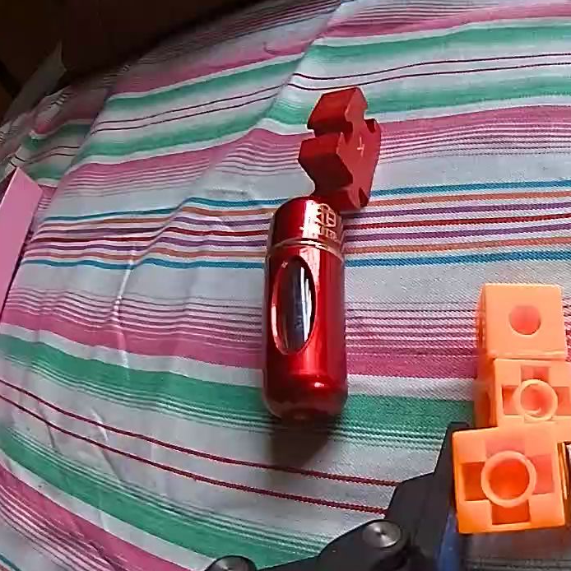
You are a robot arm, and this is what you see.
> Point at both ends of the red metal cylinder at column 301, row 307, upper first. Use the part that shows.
column 306, row 197 and column 304, row 417
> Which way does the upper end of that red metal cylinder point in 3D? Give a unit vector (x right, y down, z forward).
x=0.03, y=-0.88, z=0.48
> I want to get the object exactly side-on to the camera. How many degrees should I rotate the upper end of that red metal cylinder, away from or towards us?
turn it 28 degrees towards us
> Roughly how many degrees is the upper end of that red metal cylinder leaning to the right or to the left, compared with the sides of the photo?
1 degree to the right
